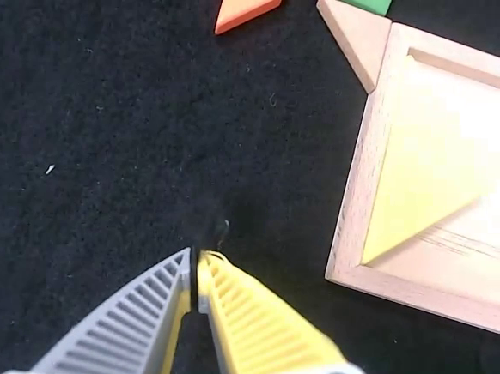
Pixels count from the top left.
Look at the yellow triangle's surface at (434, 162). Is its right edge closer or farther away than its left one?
farther away

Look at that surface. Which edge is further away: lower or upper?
upper

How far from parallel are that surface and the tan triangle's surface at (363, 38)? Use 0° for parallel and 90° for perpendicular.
4 deg

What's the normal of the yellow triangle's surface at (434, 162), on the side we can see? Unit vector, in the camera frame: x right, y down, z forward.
(0.20, -0.20, -0.96)

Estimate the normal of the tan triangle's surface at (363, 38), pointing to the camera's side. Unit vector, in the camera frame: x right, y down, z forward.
(0.14, -0.16, -0.98)

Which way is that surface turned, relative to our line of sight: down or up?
up

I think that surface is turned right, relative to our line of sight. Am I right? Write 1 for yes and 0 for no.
1

